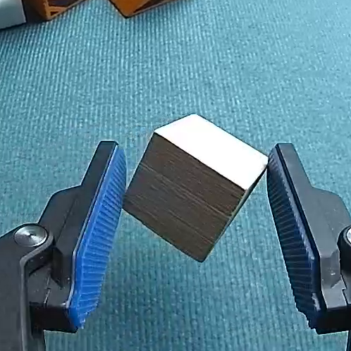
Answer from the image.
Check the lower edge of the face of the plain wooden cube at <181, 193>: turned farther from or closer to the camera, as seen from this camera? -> farther
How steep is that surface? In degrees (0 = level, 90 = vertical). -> 63°
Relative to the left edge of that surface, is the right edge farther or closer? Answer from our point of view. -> closer
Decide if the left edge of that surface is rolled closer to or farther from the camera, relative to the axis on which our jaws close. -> farther
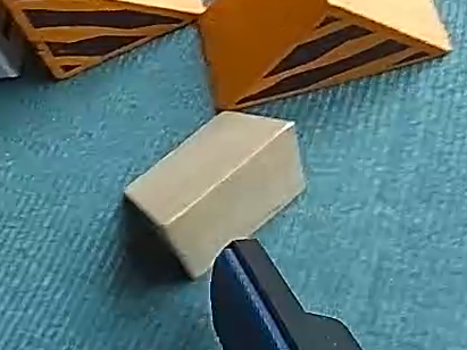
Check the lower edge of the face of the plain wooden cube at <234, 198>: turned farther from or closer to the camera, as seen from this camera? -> farther
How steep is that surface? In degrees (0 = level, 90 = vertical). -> 75°
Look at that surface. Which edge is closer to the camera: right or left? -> left
